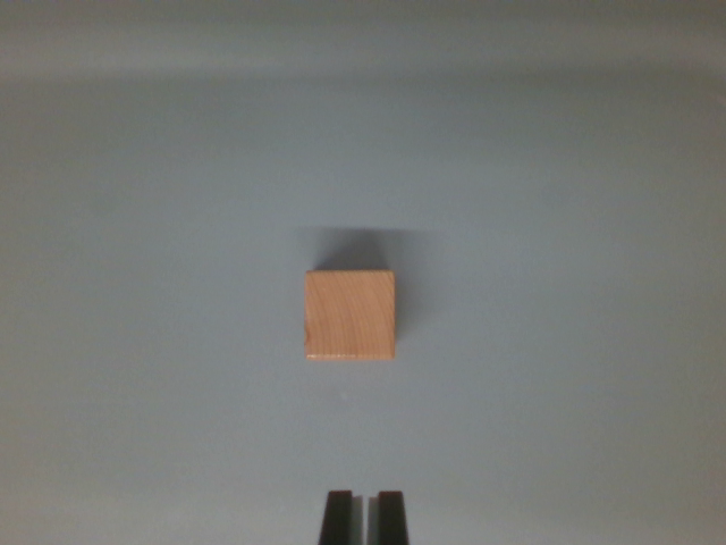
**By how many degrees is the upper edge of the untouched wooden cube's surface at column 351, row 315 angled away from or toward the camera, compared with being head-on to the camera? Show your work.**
Normal (right, down, forward): x=0.00, y=0.01, z=-1.00
Result: 4 deg toward

